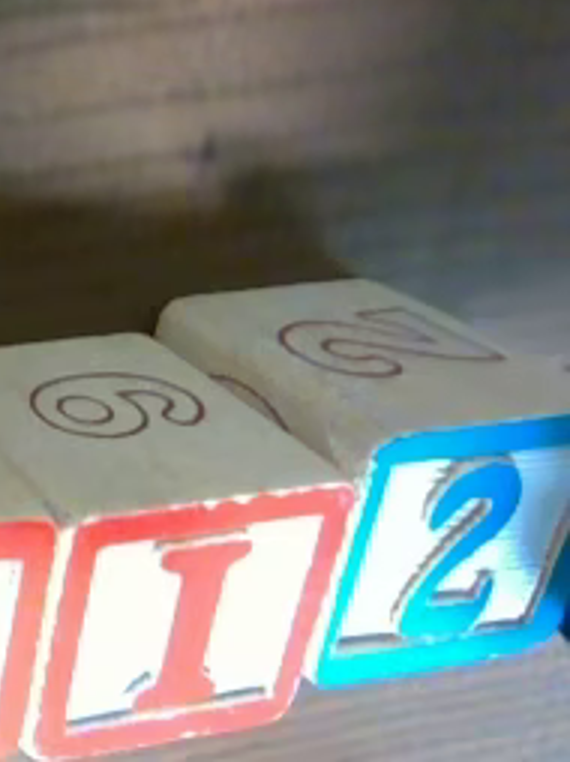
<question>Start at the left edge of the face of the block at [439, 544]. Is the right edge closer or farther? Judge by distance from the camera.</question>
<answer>farther</answer>
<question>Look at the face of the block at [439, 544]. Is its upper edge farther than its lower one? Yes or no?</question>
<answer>no</answer>
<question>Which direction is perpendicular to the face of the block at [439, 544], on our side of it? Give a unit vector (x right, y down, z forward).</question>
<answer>x=0.66, y=0.41, z=-0.63</answer>
